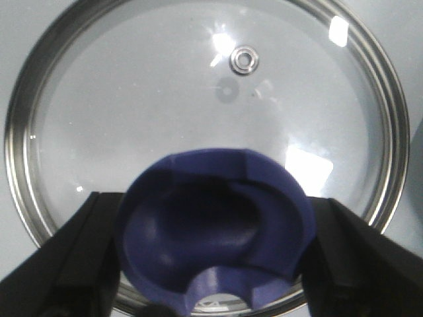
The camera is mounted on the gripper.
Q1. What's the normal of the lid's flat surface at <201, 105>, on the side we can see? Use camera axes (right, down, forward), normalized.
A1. x=0.03, y=0.36, z=-0.93

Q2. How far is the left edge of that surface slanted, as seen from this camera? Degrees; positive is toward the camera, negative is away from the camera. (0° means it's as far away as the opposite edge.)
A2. 0

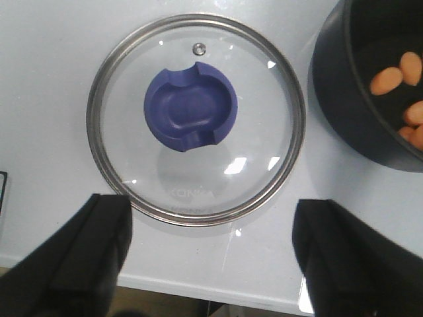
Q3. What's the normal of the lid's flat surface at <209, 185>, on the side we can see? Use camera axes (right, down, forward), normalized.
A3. x=-0.01, y=-0.03, z=-1.00

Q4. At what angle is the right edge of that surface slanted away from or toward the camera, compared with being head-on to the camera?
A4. 1 deg toward the camera.

